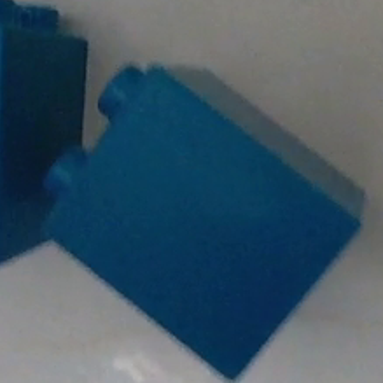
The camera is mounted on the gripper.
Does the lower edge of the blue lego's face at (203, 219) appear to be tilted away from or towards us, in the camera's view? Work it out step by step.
Normal (right, down, forward): [-0.26, 0.15, -0.95]
Result: away

